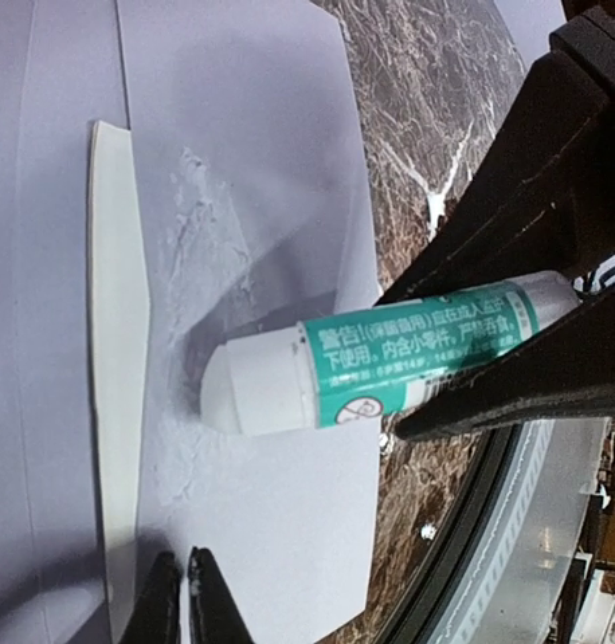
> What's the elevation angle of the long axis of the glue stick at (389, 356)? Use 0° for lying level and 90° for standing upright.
39 degrees
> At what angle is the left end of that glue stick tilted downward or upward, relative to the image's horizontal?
18 degrees down
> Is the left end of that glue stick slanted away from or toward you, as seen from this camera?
toward
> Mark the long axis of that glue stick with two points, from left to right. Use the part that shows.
(200, 410) and (575, 291)
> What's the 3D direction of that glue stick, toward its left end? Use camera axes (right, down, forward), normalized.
[-0.95, 0.27, -0.13]
